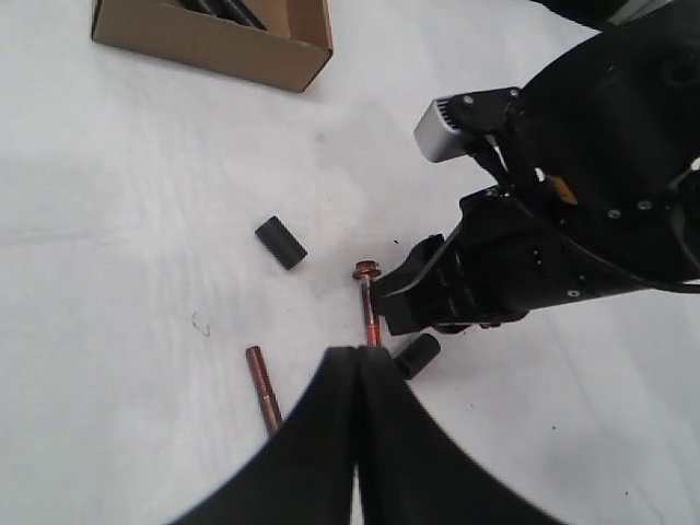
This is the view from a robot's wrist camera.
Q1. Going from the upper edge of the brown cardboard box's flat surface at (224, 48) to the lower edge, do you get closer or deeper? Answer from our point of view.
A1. deeper

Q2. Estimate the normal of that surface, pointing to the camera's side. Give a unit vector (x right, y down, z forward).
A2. x=0.13, y=0.95, z=-0.30

